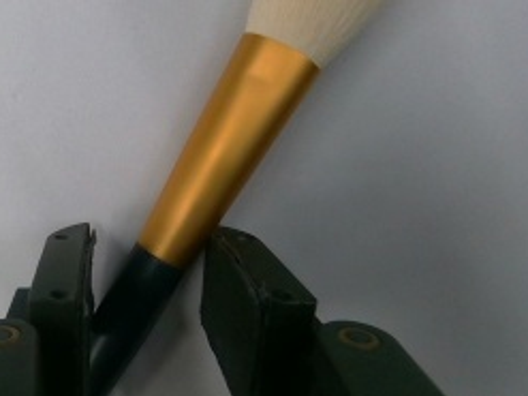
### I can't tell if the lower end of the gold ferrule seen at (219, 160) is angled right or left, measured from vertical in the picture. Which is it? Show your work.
Ends: lower (160, 259); upper (288, 46)
Result: left

